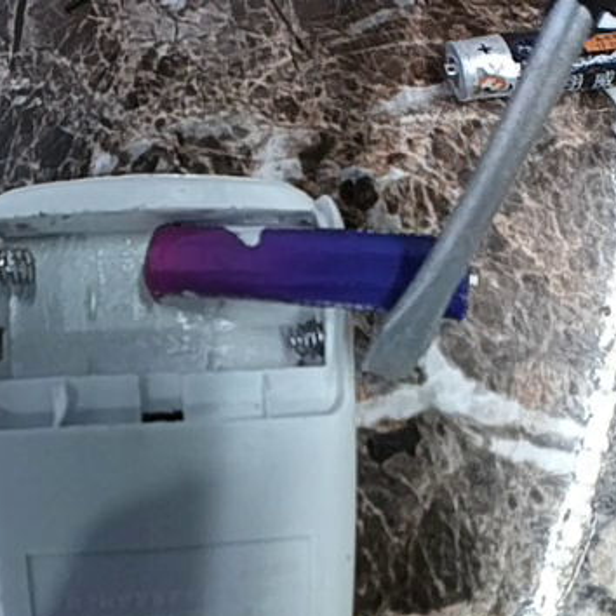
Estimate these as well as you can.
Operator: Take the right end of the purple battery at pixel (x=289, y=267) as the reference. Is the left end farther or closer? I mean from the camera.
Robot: Farther.
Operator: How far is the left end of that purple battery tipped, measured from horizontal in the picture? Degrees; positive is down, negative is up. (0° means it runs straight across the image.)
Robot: -3
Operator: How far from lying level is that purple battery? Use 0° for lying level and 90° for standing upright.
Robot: 10°.
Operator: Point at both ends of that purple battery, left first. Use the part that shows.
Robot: (x=145, y=261) and (x=432, y=278)
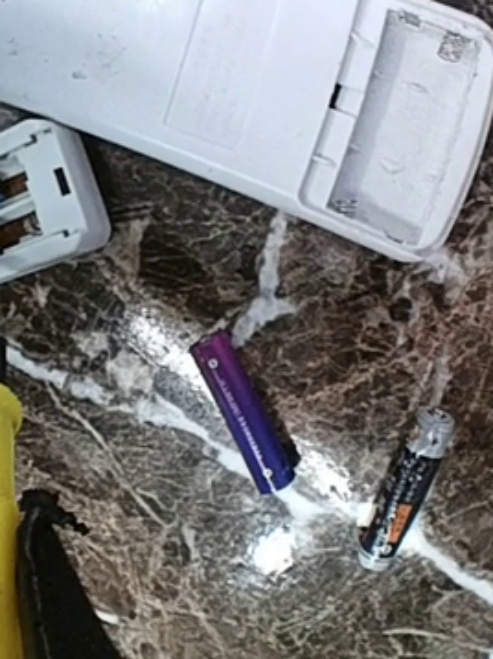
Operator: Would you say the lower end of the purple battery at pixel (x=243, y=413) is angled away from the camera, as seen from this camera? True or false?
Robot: True.
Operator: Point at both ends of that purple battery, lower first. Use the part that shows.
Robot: (x=280, y=489) and (x=205, y=338)
